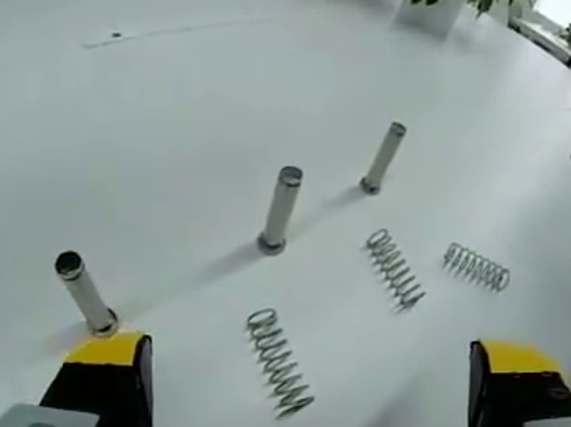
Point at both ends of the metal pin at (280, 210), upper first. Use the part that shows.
(293, 166) and (268, 255)

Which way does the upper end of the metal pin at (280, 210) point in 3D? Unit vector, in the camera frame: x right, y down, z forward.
x=0.19, y=-0.63, z=-0.75

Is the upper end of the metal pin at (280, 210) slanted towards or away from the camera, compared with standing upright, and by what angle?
Towards the camera by 1°

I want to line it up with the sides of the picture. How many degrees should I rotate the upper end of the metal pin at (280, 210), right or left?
Turn it left by 16°

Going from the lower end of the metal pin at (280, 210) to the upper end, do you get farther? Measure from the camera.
No

